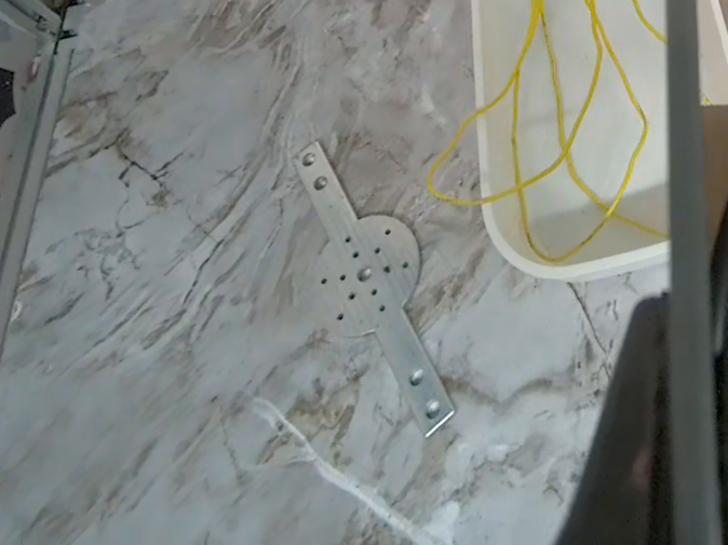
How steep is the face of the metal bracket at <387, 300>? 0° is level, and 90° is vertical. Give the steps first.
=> Normal (right, down, forward): x=-0.35, y=-0.25, z=-0.90
Up: x=-0.39, y=-0.26, z=-0.89
Result: 2 degrees
